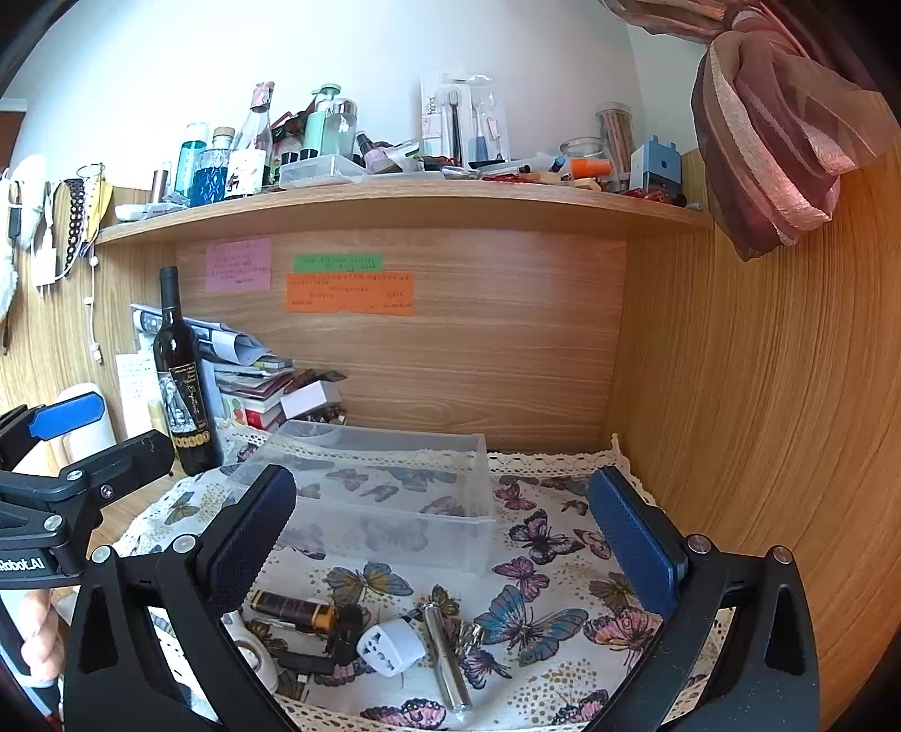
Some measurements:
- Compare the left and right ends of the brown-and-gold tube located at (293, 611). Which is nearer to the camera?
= Right
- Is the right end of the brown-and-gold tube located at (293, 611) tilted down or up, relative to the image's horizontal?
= Down
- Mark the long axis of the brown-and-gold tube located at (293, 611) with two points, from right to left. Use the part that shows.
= (336, 623) and (250, 597)
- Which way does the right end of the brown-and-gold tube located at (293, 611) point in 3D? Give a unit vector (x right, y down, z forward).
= (0.99, -0.02, -0.13)
